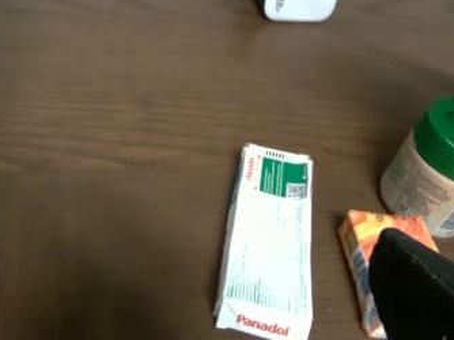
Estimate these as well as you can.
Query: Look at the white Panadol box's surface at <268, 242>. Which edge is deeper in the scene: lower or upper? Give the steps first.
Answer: Normal (right, down, forward): x=0.17, y=-0.64, z=-0.75
Result: upper
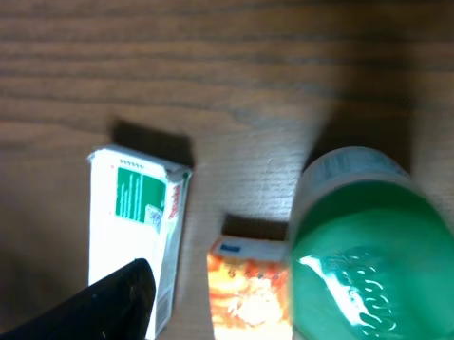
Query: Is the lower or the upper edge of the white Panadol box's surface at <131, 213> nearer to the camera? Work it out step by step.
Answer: Normal (right, down, forward): x=-0.34, y=0.33, z=-0.88
Result: upper
